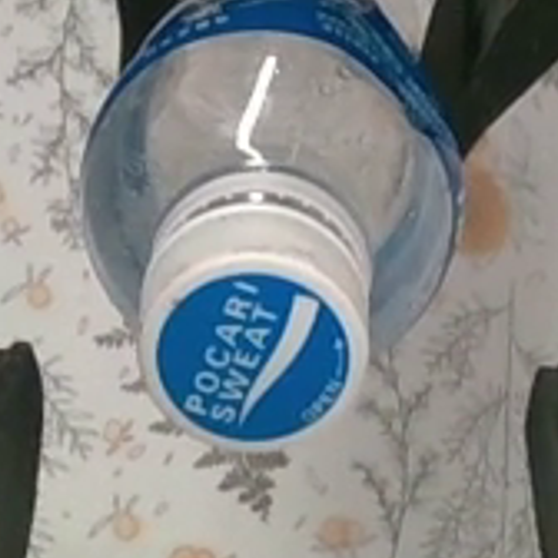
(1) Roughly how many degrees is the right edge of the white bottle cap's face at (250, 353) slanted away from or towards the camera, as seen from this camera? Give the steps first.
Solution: Normal (right, down, forward): x=-0.01, y=0.42, z=-0.91
Result: towards by 2°
